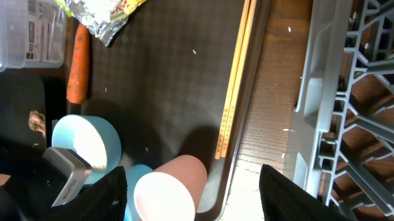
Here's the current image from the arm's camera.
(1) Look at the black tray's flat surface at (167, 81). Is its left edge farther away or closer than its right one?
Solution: farther away
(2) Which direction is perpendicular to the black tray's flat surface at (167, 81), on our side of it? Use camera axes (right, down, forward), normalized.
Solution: (-0.34, 0.14, -0.93)
